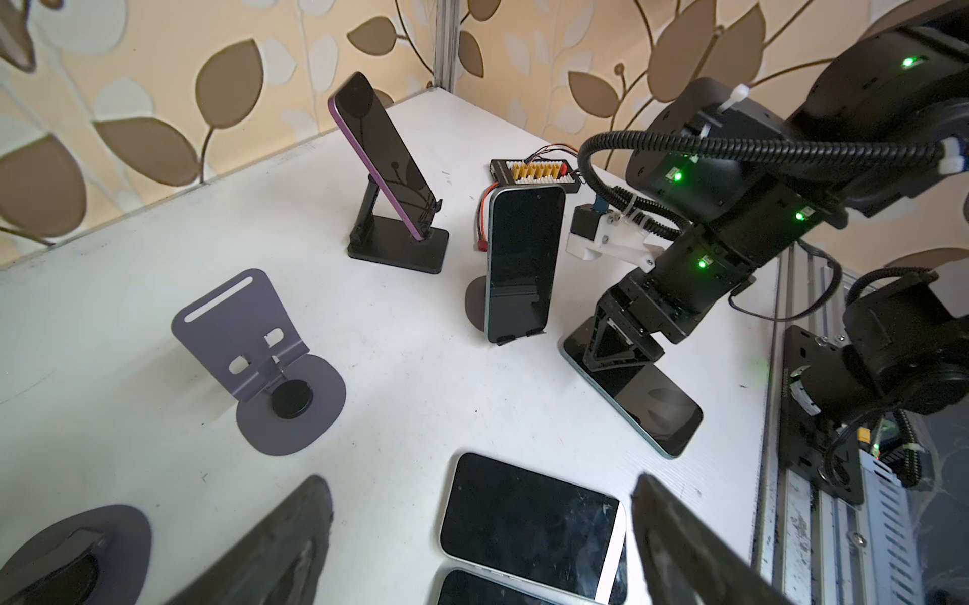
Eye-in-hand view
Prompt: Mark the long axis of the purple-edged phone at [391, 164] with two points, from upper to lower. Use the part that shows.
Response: [343, 80] and [431, 234]

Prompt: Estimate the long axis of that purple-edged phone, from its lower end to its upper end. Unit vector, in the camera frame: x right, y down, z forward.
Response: [-0.40, -0.69, -0.61]

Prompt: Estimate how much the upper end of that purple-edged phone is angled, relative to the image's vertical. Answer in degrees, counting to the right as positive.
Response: -30

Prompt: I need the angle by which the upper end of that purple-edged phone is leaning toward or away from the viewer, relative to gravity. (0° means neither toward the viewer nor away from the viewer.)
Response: Away by 17 degrees.

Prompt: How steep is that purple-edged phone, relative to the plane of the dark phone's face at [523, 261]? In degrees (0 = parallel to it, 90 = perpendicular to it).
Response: 1 degree.

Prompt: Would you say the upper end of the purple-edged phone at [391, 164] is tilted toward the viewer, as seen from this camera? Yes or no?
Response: Yes.

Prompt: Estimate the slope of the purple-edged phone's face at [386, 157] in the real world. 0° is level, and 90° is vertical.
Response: 57 degrees.

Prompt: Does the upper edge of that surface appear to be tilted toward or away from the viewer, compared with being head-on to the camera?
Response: Away.

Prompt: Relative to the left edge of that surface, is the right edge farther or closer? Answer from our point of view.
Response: Farther.

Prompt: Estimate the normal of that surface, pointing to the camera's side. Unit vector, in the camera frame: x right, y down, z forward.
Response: [0.90, -0.19, -0.38]

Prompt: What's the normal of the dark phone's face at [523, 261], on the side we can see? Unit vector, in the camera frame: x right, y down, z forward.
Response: [0.36, 0.51, -0.78]

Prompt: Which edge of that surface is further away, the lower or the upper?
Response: Lower.

